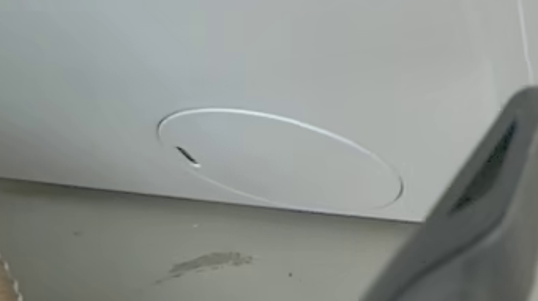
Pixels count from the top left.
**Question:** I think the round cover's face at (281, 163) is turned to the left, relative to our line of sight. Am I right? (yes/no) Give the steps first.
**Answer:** Normal (right, down, forward): x=-0.31, y=0.86, z=-0.40
Result: Yes.

